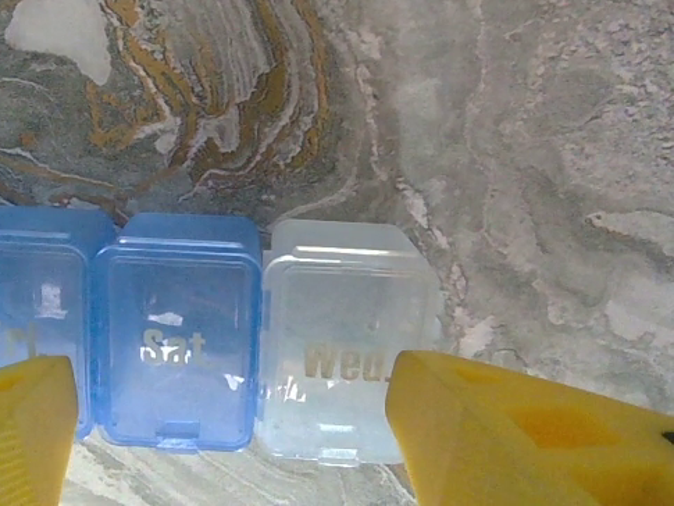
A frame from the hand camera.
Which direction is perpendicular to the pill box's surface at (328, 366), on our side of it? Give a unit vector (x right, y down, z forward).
x=0.18, y=0.34, z=-0.92

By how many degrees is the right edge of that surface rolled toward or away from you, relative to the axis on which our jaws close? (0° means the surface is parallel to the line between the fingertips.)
0 deg

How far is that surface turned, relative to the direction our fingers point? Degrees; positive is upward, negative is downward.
13

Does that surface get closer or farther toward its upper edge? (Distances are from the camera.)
closer

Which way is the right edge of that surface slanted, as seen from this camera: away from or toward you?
away

